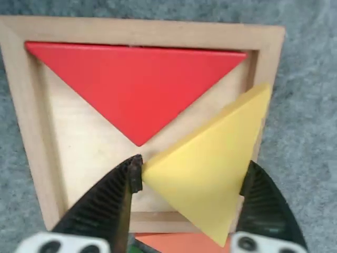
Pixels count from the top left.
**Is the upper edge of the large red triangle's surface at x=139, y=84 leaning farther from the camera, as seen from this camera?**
nope

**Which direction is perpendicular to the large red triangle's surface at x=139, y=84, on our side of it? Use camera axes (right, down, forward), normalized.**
x=0.03, y=0.42, z=-0.91

